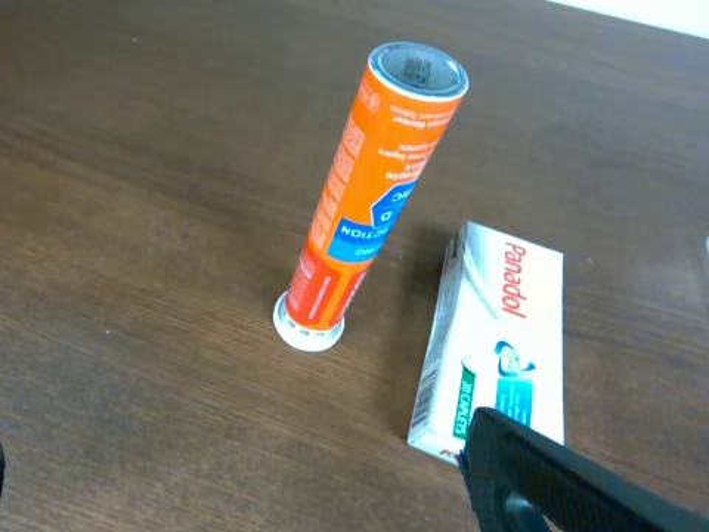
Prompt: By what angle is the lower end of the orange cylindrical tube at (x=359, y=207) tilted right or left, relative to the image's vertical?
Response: Left by 23 degrees.

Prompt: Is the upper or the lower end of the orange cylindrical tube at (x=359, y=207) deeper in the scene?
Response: The lower end.

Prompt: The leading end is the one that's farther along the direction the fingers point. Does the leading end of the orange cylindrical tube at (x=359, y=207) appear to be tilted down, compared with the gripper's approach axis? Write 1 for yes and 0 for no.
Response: 1

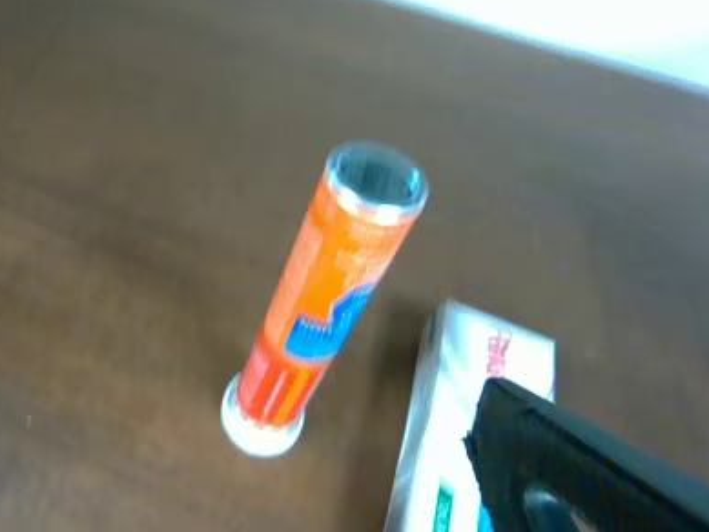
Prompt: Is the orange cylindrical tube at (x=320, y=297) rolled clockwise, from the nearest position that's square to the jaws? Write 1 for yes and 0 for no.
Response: 1

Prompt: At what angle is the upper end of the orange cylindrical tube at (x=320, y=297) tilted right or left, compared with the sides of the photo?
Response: Right by 26 degrees.

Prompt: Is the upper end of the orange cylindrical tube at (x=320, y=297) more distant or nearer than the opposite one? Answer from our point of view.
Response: Nearer.

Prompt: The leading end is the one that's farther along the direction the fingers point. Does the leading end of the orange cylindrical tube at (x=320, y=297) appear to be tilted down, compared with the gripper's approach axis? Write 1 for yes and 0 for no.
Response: 1

